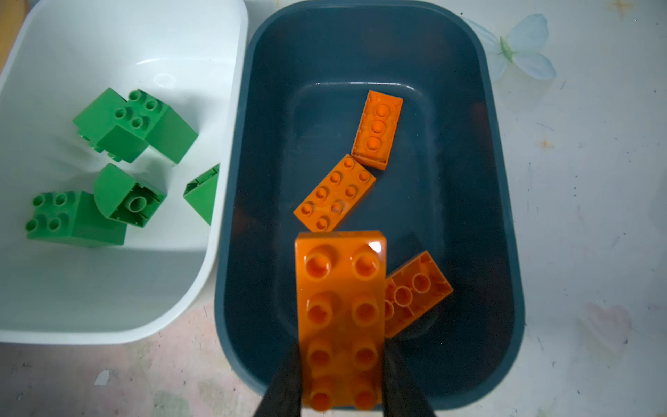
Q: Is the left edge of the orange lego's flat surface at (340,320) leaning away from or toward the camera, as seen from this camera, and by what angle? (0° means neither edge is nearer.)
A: Toward by 2°.
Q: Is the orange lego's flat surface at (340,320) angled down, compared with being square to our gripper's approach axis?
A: No.
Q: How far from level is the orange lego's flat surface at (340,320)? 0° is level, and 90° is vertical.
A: 17°.
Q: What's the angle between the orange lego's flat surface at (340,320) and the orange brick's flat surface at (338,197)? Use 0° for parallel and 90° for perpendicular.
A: 18°.
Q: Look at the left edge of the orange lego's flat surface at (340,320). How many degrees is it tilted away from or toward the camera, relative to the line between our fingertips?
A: Toward by 1°.
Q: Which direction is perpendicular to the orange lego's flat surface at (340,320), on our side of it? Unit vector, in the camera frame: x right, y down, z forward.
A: [0.01, 0.03, -1.00]
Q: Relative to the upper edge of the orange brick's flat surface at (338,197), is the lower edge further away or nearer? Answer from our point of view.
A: Nearer.
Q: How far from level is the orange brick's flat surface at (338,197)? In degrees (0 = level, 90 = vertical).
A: 2°.
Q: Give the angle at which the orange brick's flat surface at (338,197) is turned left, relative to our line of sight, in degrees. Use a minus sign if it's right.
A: 2
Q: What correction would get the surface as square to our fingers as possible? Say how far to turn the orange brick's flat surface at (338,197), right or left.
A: Turn it right by 3°.
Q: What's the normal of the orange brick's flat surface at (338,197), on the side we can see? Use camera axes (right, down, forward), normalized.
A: [-0.05, -0.27, -0.96]
